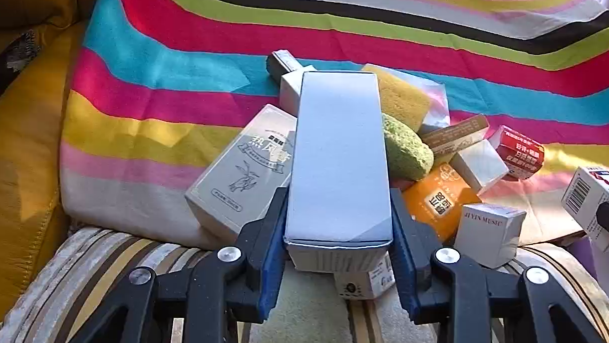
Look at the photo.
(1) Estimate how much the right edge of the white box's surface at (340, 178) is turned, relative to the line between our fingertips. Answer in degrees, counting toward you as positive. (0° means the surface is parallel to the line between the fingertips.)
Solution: 1
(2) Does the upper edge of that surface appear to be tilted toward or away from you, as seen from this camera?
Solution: away from me
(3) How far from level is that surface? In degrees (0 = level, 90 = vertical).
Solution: 11 deg
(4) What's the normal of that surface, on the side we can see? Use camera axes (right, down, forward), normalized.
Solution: x=-0.09, y=-0.45, z=-0.89
